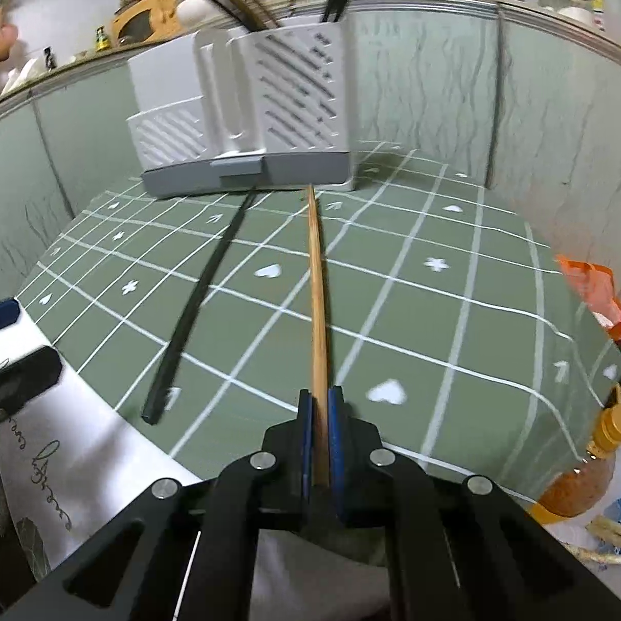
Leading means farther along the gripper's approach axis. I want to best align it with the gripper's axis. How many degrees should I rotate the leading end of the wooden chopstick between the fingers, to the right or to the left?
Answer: turn it 2 degrees right
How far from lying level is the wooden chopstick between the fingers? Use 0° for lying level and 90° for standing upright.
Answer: 2 degrees
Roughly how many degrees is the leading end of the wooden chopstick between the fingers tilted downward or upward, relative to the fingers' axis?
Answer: 32 degrees up
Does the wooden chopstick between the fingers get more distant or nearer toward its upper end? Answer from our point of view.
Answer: more distant
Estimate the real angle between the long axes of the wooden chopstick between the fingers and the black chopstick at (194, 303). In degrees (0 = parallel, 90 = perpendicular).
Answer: 7 degrees
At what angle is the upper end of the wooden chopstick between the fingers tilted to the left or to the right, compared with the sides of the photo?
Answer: 2 degrees left
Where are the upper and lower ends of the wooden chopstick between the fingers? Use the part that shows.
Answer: (313, 186) and (323, 485)
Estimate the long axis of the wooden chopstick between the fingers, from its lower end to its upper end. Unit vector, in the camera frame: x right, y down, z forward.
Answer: x=-0.01, y=-0.70, z=0.72
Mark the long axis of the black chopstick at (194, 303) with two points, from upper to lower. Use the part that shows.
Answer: (254, 189) and (147, 423)
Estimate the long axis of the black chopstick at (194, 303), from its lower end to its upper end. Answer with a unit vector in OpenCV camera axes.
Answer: x=0.10, y=-0.73, z=0.68
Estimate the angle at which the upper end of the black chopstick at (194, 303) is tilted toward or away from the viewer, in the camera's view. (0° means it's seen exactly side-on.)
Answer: 46 degrees away
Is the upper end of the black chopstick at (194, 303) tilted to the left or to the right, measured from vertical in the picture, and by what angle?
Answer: 25 degrees right
